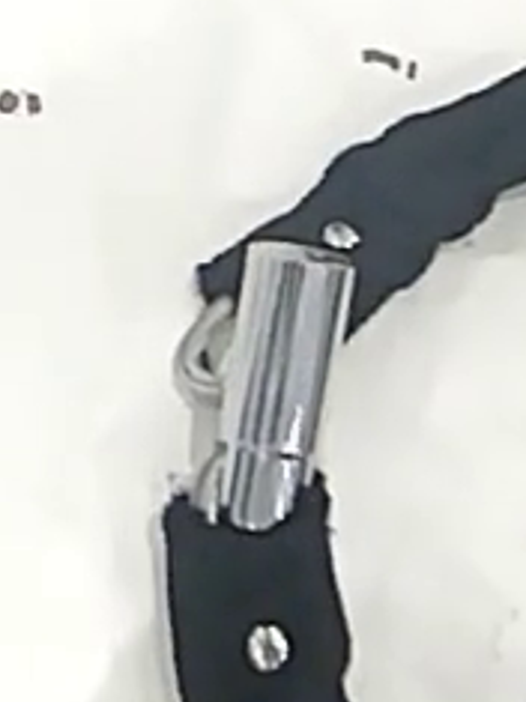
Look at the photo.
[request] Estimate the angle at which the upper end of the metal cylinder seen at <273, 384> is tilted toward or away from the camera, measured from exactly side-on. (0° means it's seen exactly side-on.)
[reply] toward by 4°
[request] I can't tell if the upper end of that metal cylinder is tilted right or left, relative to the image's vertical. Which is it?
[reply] right
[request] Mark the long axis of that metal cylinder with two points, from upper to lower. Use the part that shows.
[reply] <303, 243> and <243, 529>
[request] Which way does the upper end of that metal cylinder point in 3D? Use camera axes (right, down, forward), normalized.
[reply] [0.22, -0.97, -0.05]
